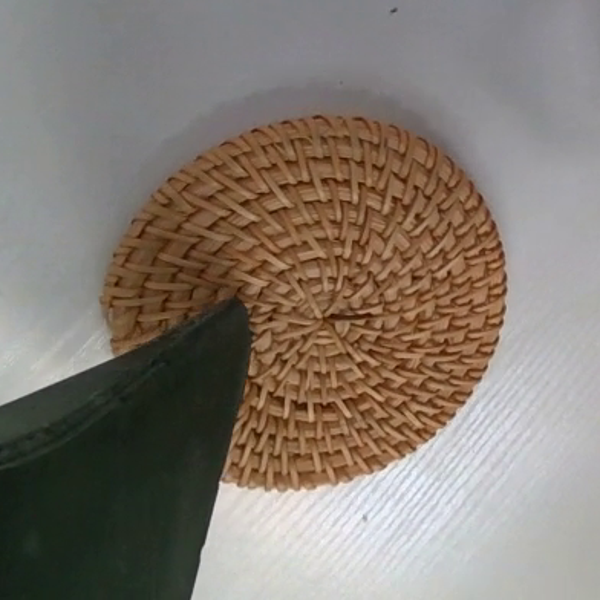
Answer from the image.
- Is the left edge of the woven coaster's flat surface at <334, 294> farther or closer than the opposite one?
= closer
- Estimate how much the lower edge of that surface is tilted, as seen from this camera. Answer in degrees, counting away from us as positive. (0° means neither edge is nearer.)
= 23
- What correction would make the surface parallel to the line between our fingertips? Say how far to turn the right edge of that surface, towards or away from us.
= turn it towards us by 23 degrees
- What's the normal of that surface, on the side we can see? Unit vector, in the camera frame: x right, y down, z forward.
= x=0.20, y=0.38, z=-0.90
